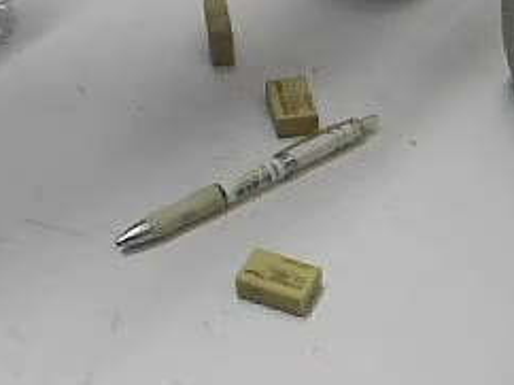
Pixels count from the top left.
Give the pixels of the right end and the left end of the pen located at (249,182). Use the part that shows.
(377,119) and (118,246)
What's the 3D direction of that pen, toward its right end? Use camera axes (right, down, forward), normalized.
(0.82, -0.42, 0.40)
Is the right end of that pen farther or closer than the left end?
farther
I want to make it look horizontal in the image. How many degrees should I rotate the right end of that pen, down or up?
turn it 26 degrees down
